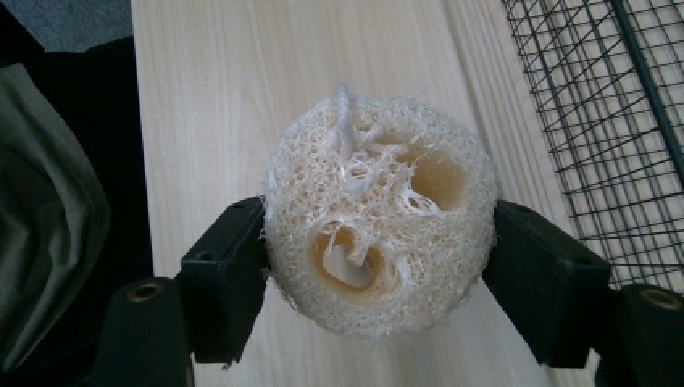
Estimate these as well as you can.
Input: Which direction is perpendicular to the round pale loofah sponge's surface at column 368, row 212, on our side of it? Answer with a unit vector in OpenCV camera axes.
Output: x=0.03, y=0.02, z=-1.00
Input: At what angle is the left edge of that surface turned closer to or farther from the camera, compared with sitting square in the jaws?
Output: Closer to the camera by 1°
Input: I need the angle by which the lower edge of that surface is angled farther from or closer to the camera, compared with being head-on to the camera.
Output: Farther from the camera by 4°
